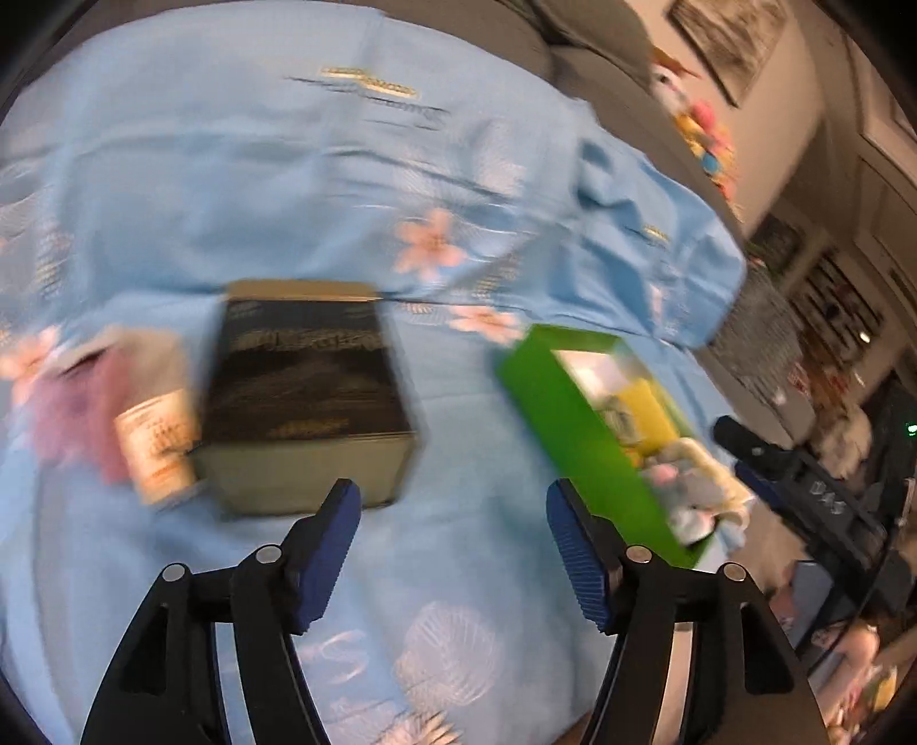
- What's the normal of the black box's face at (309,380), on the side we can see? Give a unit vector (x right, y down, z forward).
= [0.34, -0.68, -0.65]
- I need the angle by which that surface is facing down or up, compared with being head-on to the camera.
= 42 deg up
